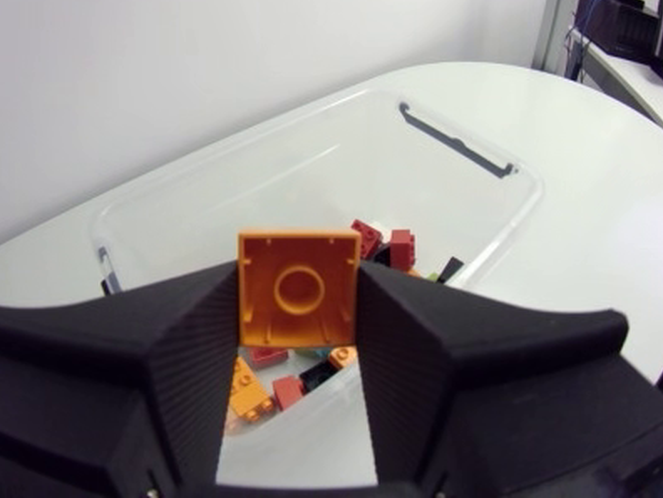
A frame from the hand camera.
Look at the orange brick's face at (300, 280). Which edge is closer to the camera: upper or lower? Upper
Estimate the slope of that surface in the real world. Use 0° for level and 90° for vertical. 48 degrees
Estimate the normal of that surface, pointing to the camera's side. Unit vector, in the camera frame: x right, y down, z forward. x=0.10, y=0.16, z=-0.98
